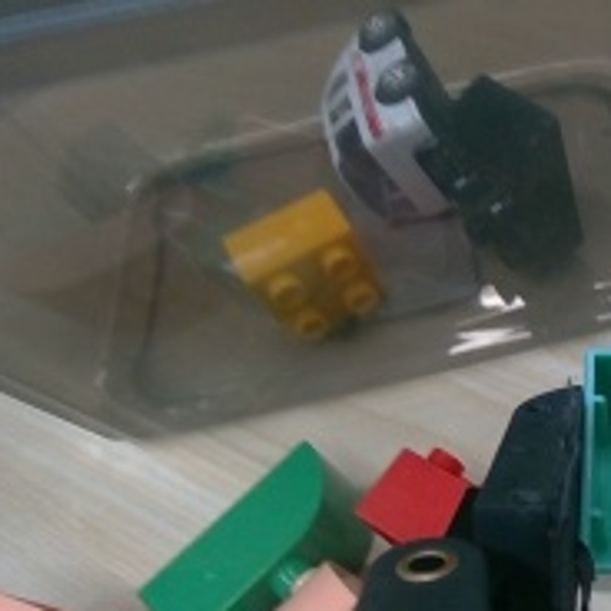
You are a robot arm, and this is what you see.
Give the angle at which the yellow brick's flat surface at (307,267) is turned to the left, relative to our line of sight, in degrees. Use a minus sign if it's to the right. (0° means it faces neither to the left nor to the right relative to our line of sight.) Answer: -2
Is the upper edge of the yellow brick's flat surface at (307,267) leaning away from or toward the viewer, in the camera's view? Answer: toward
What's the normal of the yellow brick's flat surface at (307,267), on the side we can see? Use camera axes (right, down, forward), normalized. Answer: (0.03, 0.83, -0.56)
